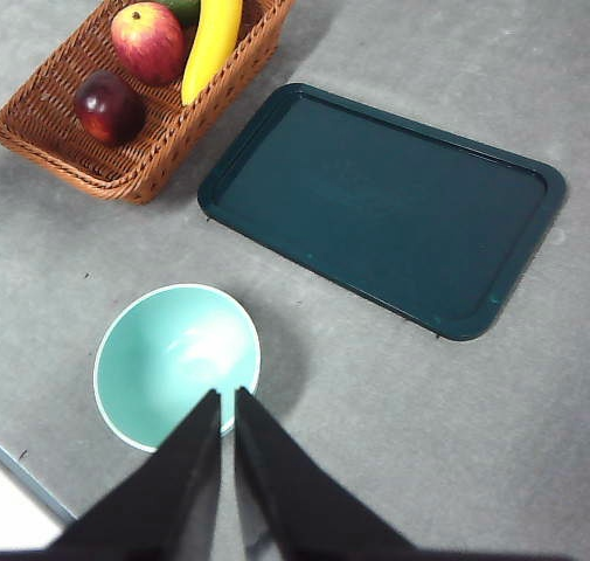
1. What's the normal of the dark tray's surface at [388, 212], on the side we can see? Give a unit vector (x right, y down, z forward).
(-0.13, -0.44, -0.89)
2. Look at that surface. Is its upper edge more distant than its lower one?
Yes
